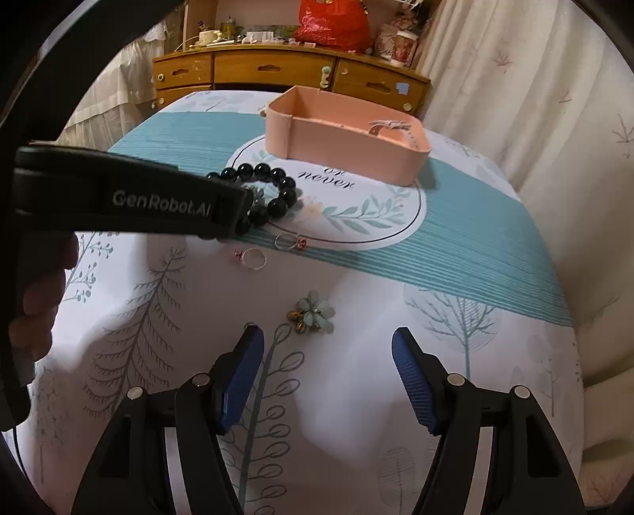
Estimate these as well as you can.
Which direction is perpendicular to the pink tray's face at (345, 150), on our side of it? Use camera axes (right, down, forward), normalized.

(-0.19, 0.80, -0.57)

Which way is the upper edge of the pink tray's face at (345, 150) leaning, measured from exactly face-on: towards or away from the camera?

Towards.

